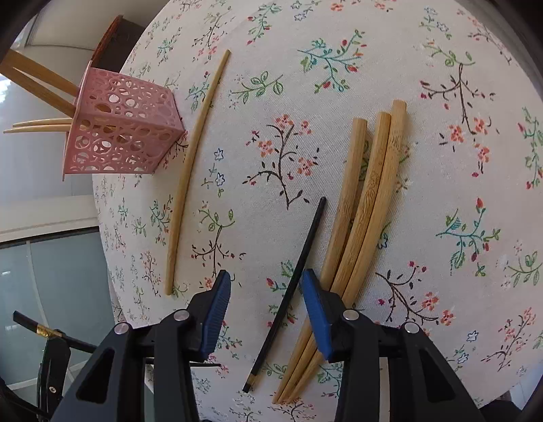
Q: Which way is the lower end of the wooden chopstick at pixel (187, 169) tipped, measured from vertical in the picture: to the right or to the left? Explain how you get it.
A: Ends: lower (168, 295); upper (228, 49)
Result: Left.
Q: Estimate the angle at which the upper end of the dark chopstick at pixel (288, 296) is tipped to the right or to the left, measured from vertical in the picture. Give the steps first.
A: Ends: upper (324, 196); lower (244, 392)
Result: Right by 22°.
